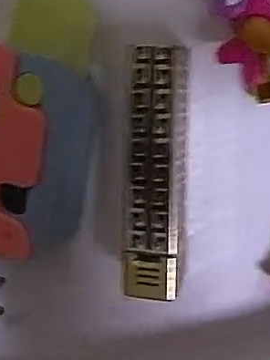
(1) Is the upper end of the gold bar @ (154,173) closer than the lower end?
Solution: yes
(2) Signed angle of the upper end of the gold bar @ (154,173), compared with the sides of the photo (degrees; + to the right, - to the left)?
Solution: 3
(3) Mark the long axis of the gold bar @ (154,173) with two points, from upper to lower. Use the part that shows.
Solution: (162,45) and (148,301)
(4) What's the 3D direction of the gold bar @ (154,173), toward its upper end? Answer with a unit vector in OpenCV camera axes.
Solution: [0.07, -0.98, -0.17]
